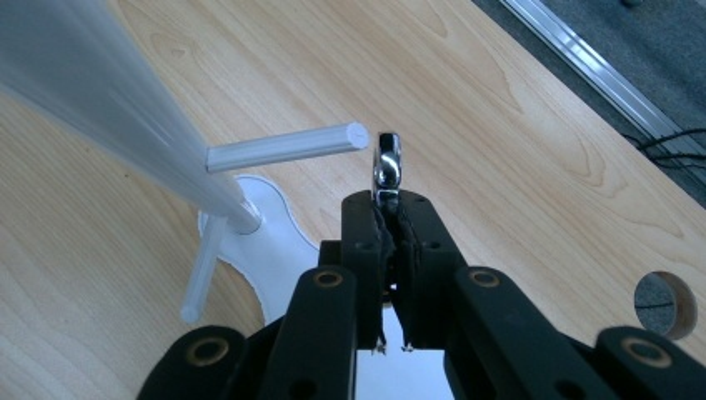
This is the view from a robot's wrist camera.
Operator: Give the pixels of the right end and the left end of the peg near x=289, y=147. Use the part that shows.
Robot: x=368, y=133 and x=205, y=162
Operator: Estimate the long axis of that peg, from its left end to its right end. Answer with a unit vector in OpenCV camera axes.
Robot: [0.89, -0.07, -0.45]
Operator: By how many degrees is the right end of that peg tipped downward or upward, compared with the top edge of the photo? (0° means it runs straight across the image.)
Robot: Upward by 10 degrees
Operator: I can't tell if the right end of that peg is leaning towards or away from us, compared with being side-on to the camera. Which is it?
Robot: Towards us
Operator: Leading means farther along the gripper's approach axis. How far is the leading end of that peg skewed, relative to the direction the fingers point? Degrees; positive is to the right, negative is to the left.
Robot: -65
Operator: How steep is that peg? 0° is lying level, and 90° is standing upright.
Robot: 33 degrees
